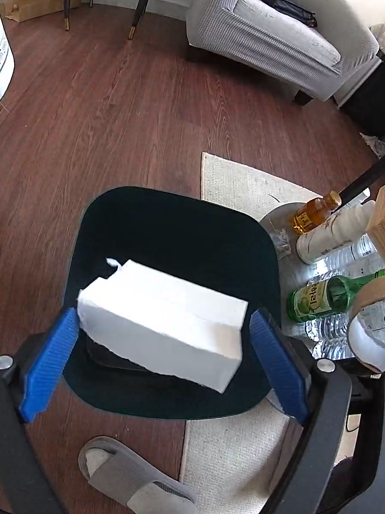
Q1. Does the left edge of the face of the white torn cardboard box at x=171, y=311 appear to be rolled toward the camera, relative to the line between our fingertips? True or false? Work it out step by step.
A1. Normal (right, down, forward): x=0.25, y=-0.88, z=-0.41
Line between the fingertips: x=0.99, y=0.00, z=0.13
Result: True.

